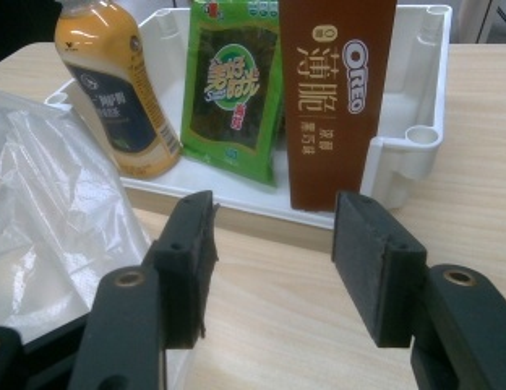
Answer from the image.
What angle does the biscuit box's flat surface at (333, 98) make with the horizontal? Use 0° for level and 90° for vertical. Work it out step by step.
Normal (right, down, forward): x=-0.23, y=0.71, z=-0.67
Up: x=-0.12, y=-0.67, z=-0.73
Result: 88 degrees
